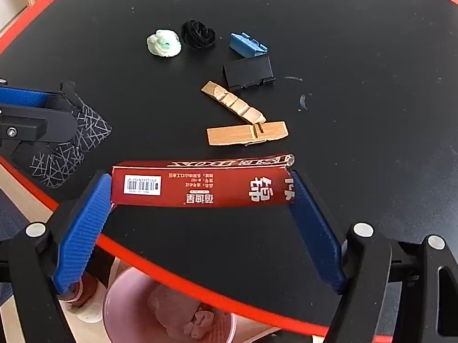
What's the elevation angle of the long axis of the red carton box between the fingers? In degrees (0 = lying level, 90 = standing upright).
0°.
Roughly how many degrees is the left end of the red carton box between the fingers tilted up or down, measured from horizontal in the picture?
0°.
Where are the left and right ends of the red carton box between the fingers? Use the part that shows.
[110, 183] and [294, 181]
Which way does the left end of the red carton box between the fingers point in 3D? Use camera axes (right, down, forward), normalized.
[-1.00, 0.02, 0.01]
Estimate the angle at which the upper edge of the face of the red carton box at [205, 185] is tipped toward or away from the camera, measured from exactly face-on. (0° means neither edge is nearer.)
Away by 7°.
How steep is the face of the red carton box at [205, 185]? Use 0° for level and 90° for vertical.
11°.
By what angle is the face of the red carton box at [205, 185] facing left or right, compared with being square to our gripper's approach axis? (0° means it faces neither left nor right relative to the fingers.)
Left by 9°.
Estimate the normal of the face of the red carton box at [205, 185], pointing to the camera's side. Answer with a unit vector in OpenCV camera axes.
[-0.02, -0.18, -0.98]
